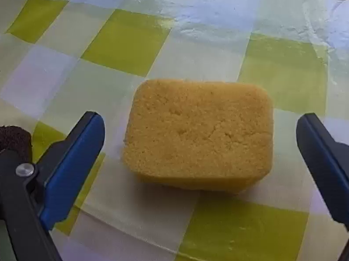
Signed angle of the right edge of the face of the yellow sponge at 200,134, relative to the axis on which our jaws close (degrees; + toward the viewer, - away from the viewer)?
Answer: 5
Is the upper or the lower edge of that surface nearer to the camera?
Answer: lower
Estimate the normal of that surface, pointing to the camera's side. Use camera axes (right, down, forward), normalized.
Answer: [-0.17, -0.33, -0.93]
